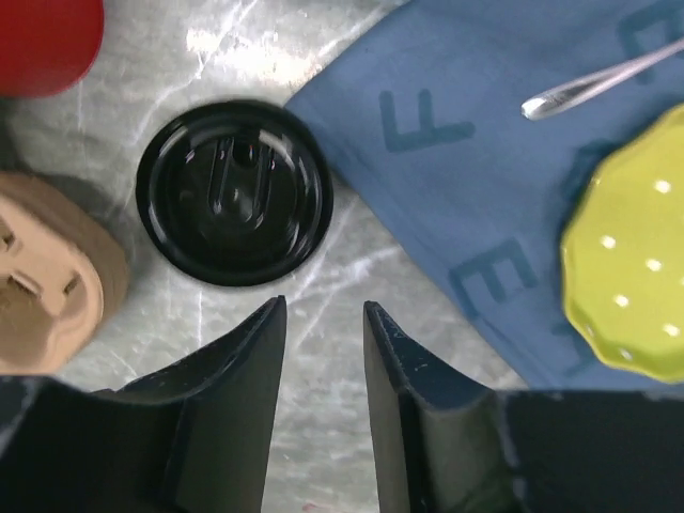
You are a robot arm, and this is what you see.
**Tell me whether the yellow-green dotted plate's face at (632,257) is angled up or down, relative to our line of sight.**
Down

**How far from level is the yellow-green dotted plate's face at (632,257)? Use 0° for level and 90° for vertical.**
3°

